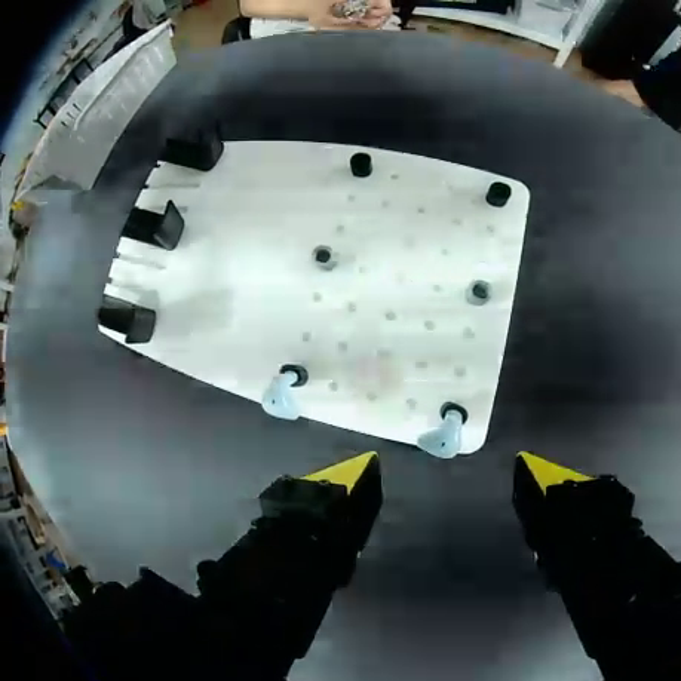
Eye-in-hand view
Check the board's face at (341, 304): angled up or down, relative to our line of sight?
up

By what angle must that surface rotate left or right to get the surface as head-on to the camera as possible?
turn it 12° right

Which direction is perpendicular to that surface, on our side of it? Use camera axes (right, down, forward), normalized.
[-0.21, -0.10, -0.97]

